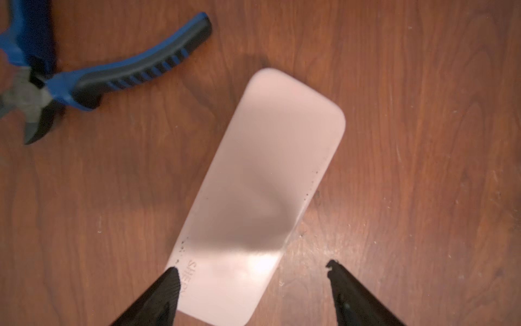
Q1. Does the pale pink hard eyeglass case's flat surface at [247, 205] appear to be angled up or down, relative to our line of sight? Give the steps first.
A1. Normal (right, down, forward): (0.08, 0.09, -0.99)
Result: Down

